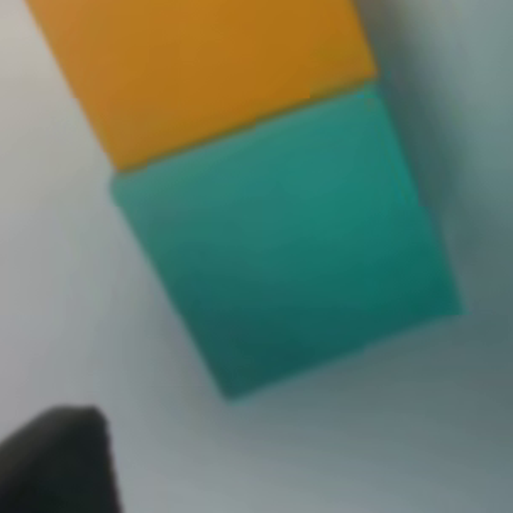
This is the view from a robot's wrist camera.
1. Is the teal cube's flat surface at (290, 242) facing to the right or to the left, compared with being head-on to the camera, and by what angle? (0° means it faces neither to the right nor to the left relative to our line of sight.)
To the right by 2 deg
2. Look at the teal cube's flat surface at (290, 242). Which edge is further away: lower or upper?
The lower edge
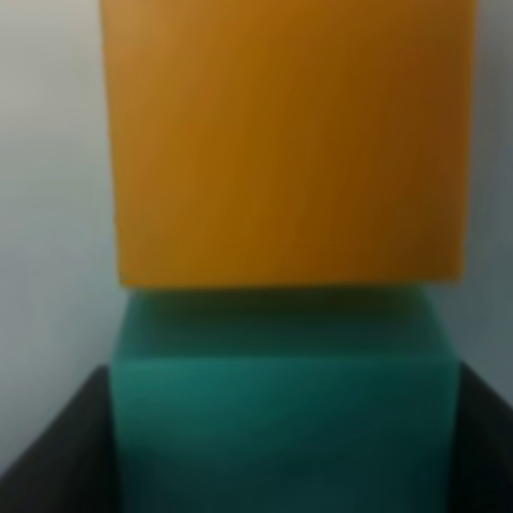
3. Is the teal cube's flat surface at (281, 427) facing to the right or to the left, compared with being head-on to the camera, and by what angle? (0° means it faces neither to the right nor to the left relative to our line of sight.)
To the right by 5 deg
